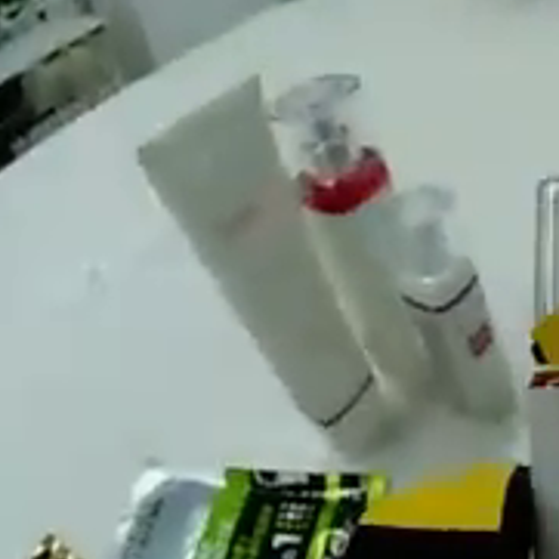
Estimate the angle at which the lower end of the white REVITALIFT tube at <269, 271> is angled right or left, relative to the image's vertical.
Right by 27°.
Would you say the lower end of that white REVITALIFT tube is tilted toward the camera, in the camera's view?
No.
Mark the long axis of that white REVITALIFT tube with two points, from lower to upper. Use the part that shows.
<359, 429> and <193, 106>
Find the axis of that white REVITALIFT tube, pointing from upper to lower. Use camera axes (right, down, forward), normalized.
[0.41, 0.77, 0.49]
